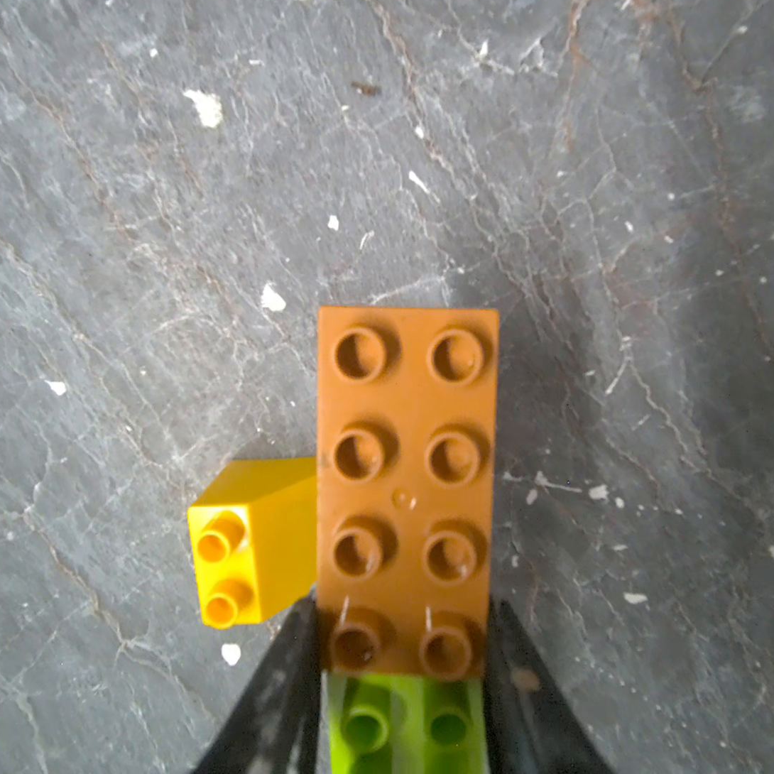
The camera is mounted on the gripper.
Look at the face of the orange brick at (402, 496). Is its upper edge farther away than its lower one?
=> no
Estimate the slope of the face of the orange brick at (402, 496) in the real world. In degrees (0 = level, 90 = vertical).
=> 7°
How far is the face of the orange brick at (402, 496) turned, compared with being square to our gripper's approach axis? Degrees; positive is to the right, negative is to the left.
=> -2
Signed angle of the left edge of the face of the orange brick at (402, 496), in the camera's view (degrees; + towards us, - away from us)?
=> -3
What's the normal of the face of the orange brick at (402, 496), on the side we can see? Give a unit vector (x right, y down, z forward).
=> (-0.08, 0.13, -0.99)
